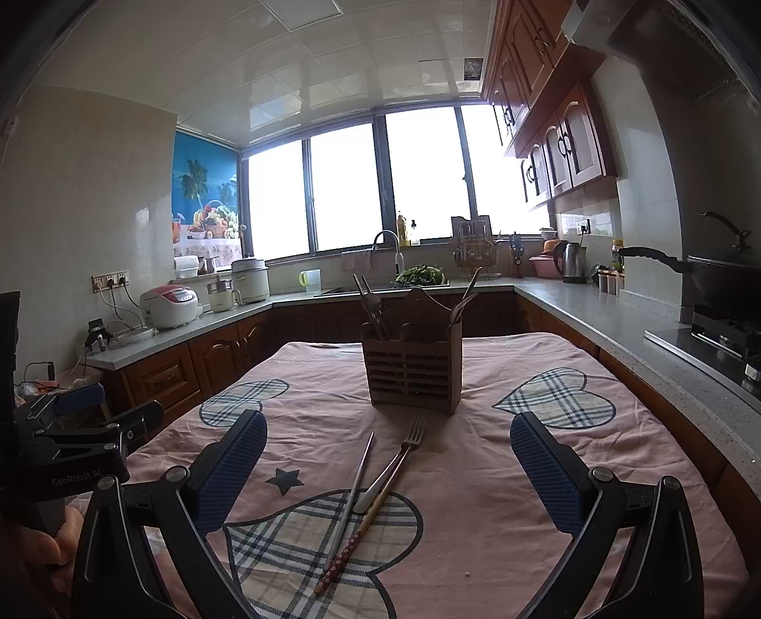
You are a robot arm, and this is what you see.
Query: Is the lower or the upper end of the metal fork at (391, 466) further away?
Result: Upper.
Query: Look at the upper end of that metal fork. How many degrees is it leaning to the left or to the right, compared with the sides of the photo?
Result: 37° right.
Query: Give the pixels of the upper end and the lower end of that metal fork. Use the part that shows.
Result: (426, 418) and (354, 513)
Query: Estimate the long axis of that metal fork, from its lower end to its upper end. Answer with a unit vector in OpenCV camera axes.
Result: [0.48, -0.20, 0.86]
